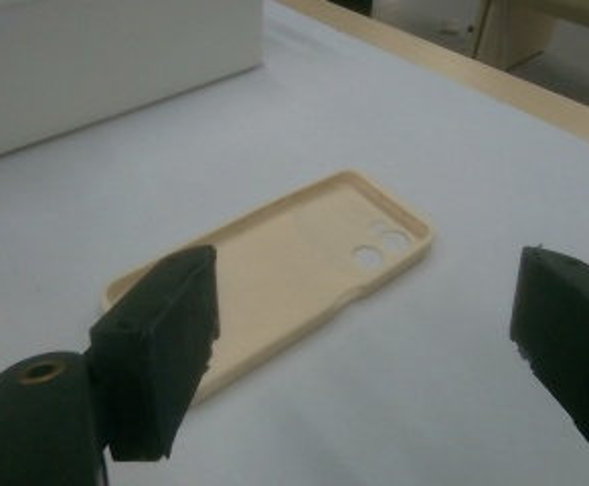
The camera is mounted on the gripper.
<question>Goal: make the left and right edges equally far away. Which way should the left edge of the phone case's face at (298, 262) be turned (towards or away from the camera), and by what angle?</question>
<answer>Turn it 2 degrees towards the camera</answer>
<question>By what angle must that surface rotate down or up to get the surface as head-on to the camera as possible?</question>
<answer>Turn it 41 degrees down</answer>
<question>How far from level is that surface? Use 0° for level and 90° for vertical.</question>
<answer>0 degrees</answer>
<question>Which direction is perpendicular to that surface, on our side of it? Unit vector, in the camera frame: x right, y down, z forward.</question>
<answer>x=-0.03, y=-0.69, z=-0.73</answer>
